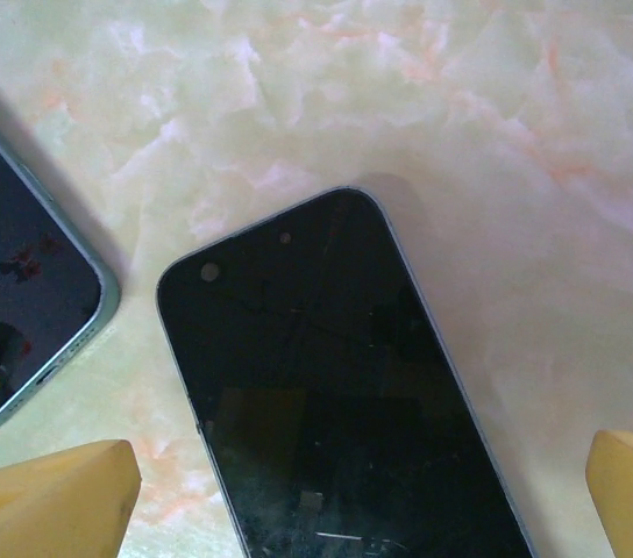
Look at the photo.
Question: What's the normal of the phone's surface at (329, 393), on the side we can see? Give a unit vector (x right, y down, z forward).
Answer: (-0.22, -0.11, -0.97)

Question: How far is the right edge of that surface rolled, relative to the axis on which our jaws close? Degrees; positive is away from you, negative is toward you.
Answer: -7

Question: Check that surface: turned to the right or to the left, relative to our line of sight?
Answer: to the left

